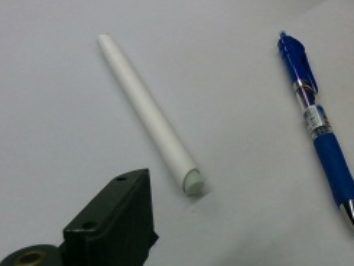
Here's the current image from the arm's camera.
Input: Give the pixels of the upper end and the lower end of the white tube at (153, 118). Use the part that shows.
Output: (101, 34) and (198, 192)
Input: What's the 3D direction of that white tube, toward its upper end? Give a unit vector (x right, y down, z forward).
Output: x=-0.41, y=-0.63, z=0.66
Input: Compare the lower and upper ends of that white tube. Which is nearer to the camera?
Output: the lower end
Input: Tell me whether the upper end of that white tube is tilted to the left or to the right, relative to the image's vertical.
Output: to the left
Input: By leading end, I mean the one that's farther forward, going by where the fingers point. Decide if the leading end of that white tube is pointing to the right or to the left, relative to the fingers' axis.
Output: to the left
